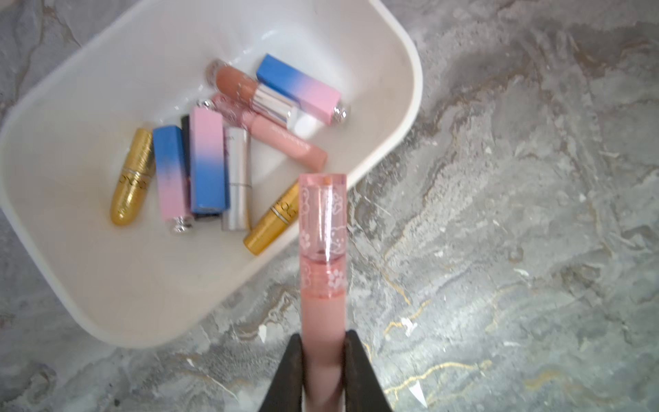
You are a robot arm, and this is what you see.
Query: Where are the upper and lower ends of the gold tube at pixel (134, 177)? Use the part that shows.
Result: (148, 130) and (120, 225)
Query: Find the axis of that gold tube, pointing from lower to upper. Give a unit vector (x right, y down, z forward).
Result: x=0.25, y=-0.96, z=0.09
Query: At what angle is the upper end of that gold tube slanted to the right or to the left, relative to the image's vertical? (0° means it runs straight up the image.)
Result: To the right by 17 degrees
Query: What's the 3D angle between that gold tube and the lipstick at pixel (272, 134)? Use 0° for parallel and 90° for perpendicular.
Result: 76 degrees
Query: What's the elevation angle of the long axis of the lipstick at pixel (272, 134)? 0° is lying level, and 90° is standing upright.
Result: 4 degrees
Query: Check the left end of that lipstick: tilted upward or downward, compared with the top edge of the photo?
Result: Upward
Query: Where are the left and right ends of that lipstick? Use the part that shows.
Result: (211, 99) and (324, 165)
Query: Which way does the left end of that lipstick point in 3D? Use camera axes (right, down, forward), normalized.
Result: x=-0.88, y=-0.48, z=-0.04
